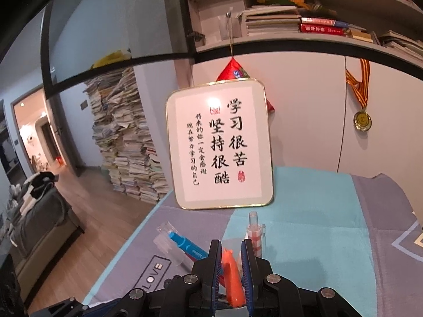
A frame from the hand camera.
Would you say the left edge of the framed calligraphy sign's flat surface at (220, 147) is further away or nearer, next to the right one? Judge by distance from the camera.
further away

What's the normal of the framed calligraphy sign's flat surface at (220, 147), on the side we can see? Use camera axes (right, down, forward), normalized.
(-0.23, 0.02, -0.97)

